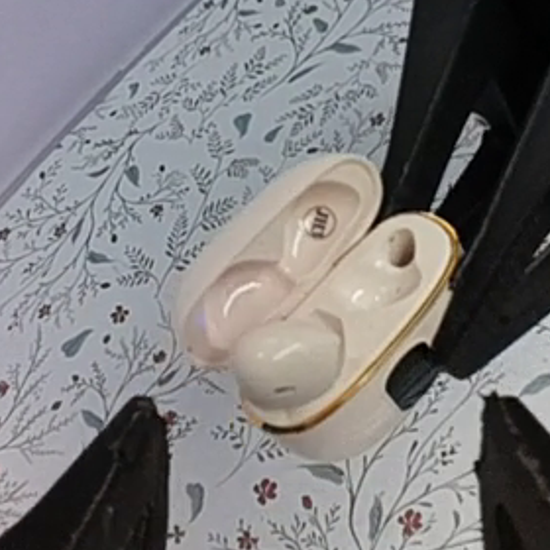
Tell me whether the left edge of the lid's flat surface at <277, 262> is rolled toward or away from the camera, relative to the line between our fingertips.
toward

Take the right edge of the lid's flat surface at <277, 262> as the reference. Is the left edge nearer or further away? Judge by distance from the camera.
nearer

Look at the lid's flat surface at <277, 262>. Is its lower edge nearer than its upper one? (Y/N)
N

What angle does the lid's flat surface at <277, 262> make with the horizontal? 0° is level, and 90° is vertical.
69°

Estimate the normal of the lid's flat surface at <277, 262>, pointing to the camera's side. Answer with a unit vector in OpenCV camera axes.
x=0.50, y=0.26, z=-0.82

